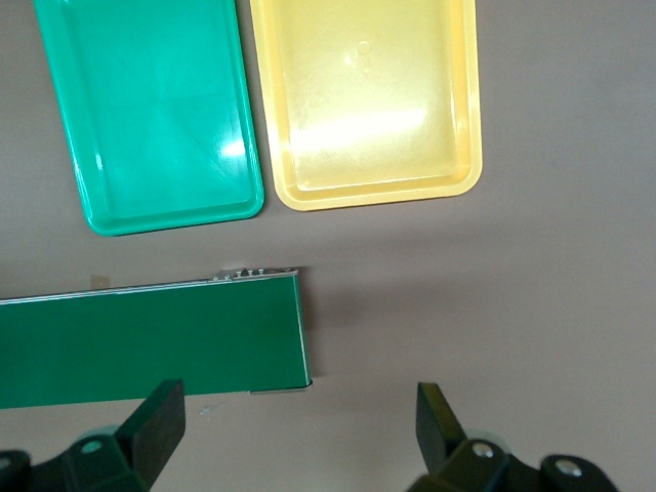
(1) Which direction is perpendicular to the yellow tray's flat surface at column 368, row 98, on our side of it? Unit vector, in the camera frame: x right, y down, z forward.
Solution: [-0.07, 0.18, -0.98]
